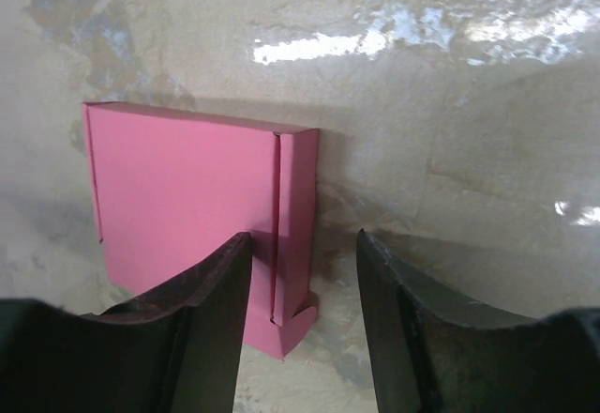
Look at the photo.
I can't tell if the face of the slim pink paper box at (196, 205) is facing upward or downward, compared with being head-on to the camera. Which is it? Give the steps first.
Normal (right, down, forward): x=-0.52, y=0.27, z=-0.81
Result: downward
